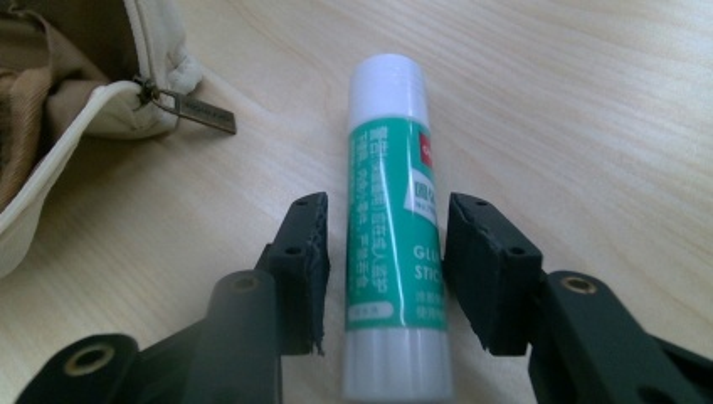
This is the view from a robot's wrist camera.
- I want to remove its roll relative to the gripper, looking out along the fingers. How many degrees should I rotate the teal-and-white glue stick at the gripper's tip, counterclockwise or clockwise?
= 0°
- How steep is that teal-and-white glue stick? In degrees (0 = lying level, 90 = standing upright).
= 0°
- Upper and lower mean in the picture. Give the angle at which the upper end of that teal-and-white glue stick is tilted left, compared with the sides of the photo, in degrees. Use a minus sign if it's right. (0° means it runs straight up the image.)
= 3
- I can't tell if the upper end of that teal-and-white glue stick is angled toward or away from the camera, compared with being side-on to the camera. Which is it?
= away from the camera
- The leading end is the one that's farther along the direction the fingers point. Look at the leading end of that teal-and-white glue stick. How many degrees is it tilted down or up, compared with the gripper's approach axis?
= 46° up
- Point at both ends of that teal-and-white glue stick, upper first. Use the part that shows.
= (387, 55) and (403, 402)
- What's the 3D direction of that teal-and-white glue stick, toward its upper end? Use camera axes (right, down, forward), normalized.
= [0.00, -0.90, 0.43]
